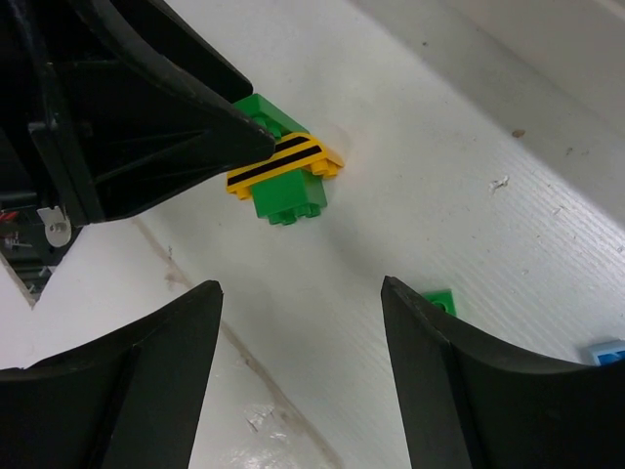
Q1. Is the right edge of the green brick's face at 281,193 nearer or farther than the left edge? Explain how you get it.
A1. Normal (right, down, forward): x=-0.33, y=0.03, z=-0.94
Result: Nearer.

